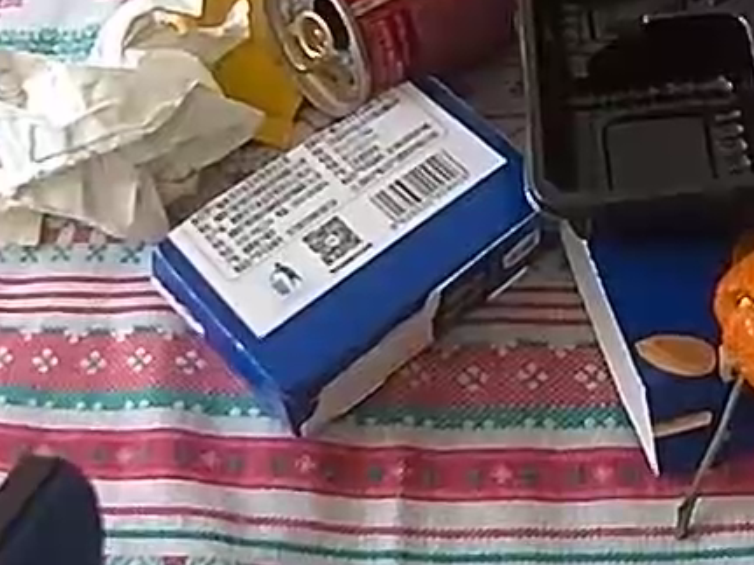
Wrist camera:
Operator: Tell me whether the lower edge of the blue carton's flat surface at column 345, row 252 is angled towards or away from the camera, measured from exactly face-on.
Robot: Towards.
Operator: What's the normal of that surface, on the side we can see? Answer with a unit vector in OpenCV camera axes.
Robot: x=-0.06, y=-0.55, z=-0.84
